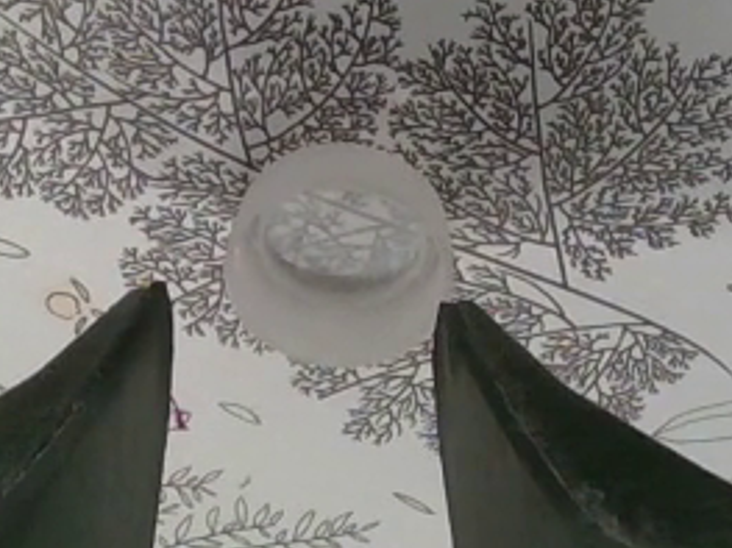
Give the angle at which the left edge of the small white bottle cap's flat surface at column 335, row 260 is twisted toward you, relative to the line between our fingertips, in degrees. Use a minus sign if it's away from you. -4
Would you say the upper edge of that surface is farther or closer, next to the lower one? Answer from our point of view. Closer
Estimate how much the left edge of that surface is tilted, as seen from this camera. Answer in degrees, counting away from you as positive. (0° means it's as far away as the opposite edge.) 4
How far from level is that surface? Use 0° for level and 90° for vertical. 3 degrees
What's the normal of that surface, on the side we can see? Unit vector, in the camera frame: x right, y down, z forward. x=-0.03, y=0.56, z=-0.83
